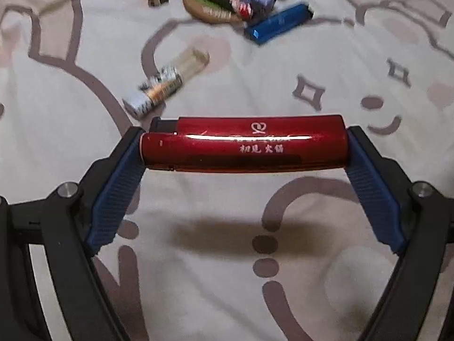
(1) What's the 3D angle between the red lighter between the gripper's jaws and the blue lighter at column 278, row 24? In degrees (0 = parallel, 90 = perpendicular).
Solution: 40°
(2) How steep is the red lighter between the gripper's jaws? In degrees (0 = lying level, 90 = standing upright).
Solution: 6°
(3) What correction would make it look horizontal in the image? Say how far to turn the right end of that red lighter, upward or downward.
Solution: turn it downward by 1°
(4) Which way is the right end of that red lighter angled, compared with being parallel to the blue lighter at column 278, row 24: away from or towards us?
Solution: towards us
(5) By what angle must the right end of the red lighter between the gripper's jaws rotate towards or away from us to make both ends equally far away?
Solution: 0°
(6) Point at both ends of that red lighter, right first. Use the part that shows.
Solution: column 350, row 140 and column 139, row 144
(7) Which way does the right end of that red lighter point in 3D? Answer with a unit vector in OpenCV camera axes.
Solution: [1.00, 0.00, -0.06]
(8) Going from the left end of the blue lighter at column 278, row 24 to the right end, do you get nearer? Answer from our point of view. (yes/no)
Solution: no
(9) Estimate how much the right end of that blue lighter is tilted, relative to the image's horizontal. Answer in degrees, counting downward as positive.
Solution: -27
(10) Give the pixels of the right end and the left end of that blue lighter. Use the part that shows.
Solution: column 311, row 8 and column 246, row 40
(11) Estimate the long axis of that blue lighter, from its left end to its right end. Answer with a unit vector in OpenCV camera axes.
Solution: [0.78, -0.56, 0.27]
